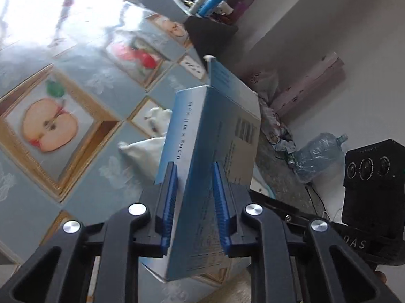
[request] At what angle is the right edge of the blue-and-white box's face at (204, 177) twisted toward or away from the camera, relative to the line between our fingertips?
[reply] Away by 42 deg.
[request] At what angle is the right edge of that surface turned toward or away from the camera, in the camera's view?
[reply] Away by 46 deg.
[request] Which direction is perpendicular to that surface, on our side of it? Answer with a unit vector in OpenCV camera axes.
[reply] x=0.71, y=-0.04, z=-0.70
